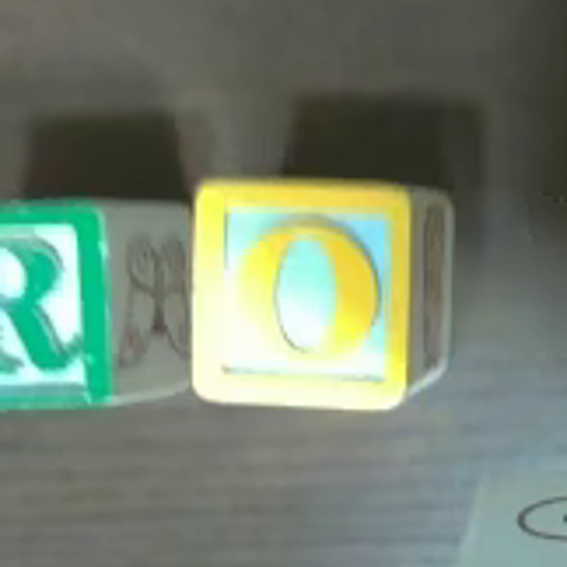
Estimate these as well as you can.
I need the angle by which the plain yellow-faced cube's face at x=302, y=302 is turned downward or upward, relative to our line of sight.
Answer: 2° downward
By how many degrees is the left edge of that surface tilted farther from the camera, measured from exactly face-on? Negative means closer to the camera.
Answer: 18
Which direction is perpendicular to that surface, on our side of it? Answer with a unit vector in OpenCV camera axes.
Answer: x=-0.32, y=0.02, z=-0.95
